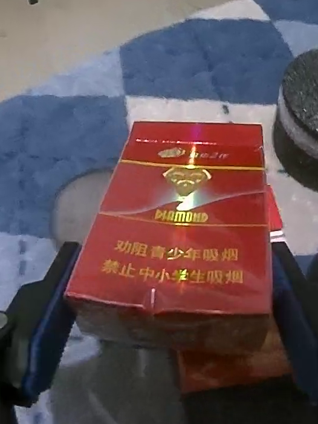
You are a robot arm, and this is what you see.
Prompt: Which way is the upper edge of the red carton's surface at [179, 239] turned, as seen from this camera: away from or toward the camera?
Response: away

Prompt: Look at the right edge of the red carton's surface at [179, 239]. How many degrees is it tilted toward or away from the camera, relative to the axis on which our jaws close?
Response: 3° toward

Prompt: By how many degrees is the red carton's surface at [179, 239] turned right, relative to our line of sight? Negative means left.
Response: -2

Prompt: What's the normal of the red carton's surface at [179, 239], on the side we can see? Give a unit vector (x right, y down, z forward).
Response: [-0.07, -0.67, -0.74]

